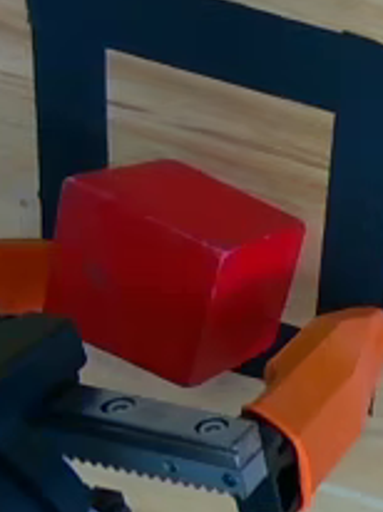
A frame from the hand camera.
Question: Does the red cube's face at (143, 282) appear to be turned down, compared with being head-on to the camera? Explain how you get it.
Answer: Normal (right, down, forward): (-0.59, 0.22, -0.78)
Result: yes

